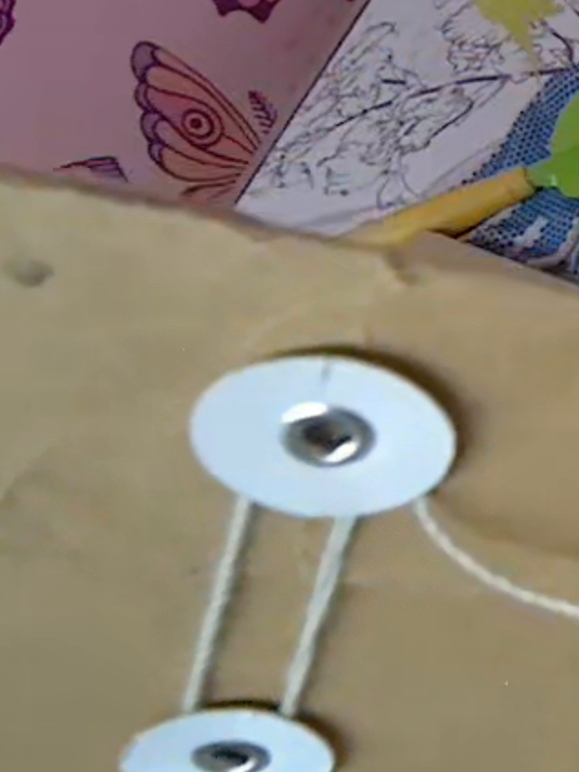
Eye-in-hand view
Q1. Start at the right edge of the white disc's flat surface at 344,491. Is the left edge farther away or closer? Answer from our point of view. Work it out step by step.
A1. Normal (right, down, forward): (-0.21, 0.73, -0.65)
Result: farther away

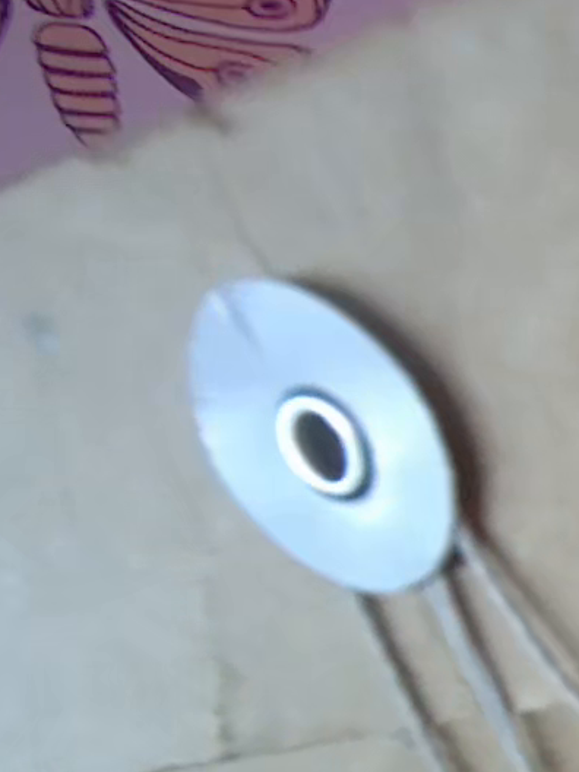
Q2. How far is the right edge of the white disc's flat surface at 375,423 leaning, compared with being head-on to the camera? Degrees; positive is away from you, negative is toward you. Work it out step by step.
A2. Normal (right, down, forward): (-0.76, 0.22, -0.61)
Result: -49

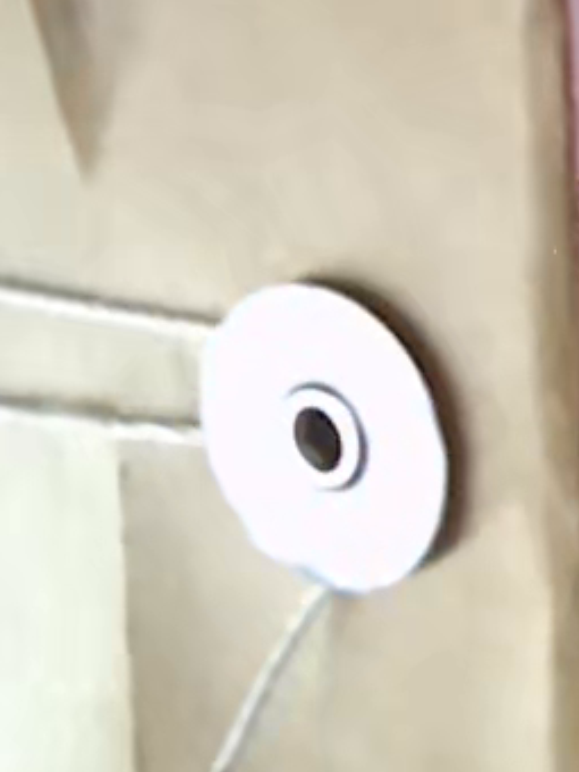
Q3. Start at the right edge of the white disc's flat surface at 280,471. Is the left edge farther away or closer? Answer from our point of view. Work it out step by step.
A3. Normal (right, down, forward): (-0.77, 0.21, -0.60)
Result: farther away

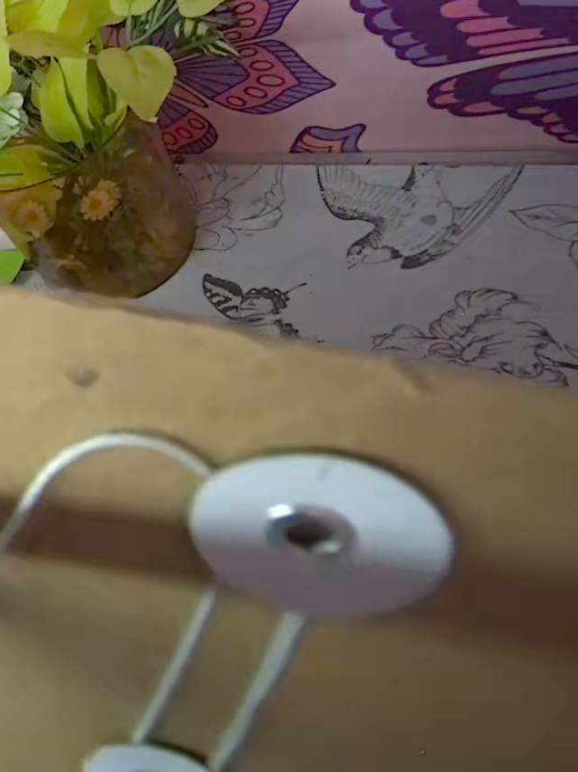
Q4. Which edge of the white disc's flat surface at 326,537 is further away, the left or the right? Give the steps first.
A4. Normal (right, down, forward): (0.20, 0.60, -0.78)
Result: right

